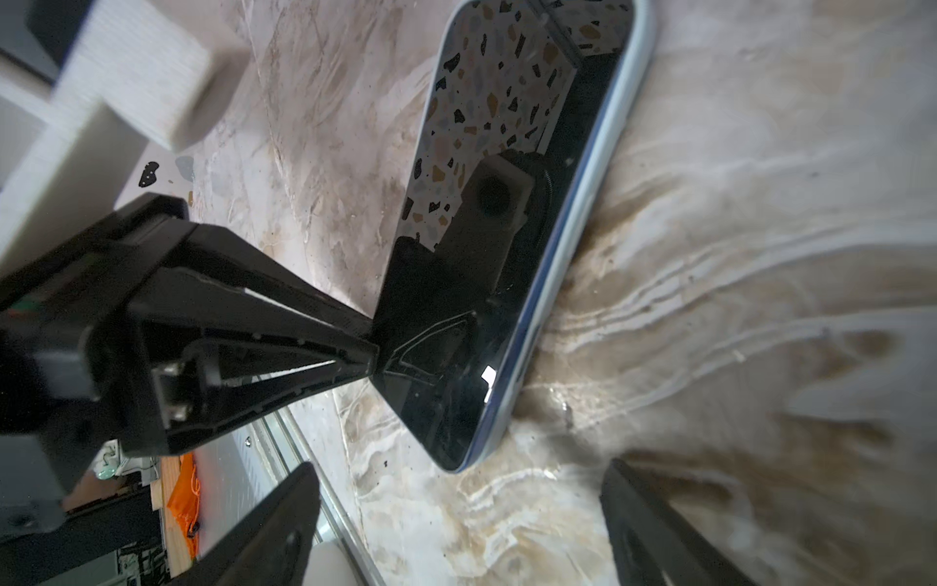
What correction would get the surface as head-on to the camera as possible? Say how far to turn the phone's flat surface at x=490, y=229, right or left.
turn it 37 deg right
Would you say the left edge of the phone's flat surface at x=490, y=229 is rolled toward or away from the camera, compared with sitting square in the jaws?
away
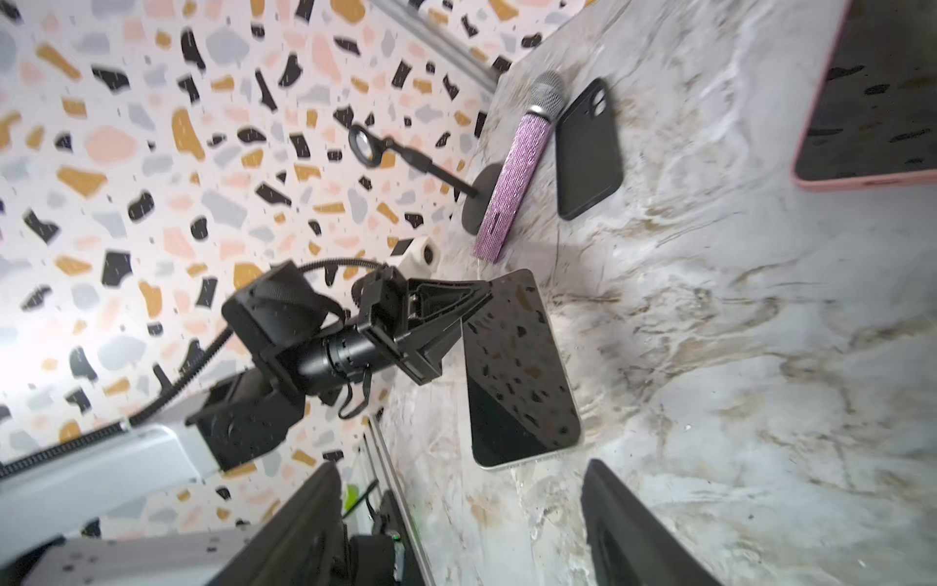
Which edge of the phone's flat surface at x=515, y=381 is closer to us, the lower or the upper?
lower
